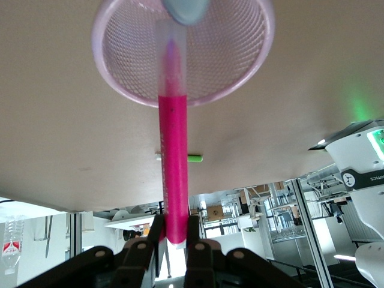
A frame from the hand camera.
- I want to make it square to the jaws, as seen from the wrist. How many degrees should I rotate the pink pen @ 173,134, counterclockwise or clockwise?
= 0°
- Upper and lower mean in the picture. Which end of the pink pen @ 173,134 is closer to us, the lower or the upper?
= The upper end
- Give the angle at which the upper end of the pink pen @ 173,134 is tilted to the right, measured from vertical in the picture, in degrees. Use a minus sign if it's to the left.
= -2
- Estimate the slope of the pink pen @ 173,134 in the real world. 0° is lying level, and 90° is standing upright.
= 49°
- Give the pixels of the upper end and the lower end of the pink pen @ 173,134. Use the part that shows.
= 169,20 and 178,244
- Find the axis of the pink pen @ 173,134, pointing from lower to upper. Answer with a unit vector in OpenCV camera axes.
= x=-0.01, y=-0.94, z=-0.33
